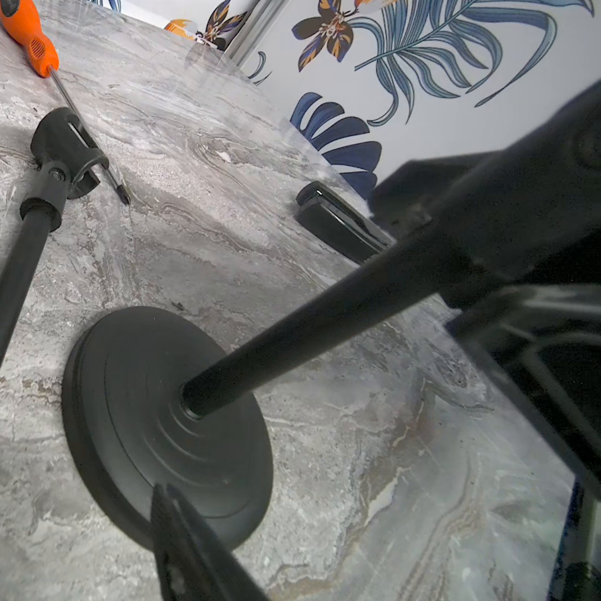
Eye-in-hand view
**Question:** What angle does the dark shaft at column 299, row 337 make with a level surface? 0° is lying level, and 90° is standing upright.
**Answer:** 88 degrees

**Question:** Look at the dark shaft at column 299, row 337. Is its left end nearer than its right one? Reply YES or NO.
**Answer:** NO

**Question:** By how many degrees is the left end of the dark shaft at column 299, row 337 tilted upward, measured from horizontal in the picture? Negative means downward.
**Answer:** -31

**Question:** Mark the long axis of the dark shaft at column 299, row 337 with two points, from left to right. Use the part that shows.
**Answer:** column 184, row 406 and column 453, row 244

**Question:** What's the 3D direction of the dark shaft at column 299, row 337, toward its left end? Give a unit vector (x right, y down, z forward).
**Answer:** x=-0.71, y=0.54, z=0.45

